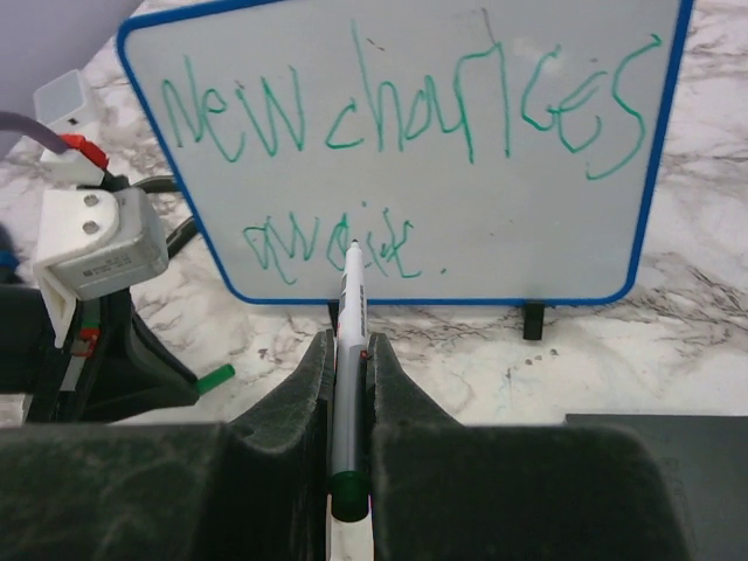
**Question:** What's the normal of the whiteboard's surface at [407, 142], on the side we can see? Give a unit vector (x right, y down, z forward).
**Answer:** (-0.20, 0.62, -0.75)

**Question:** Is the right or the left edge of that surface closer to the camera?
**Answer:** Right.

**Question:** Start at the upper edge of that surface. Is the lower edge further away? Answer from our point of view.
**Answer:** Yes.

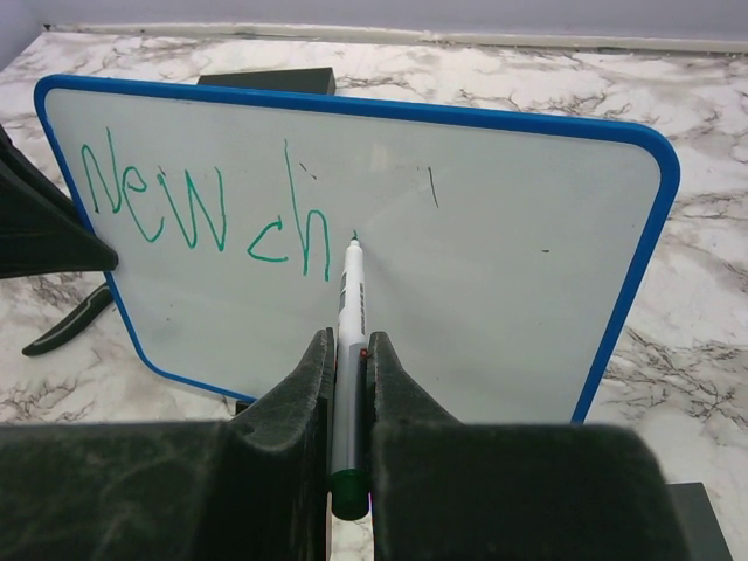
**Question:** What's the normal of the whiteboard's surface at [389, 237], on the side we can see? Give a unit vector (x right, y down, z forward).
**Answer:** (-0.29, 0.55, -0.78)

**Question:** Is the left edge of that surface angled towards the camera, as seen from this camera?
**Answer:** No.

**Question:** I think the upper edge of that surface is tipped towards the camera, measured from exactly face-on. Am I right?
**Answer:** Yes.

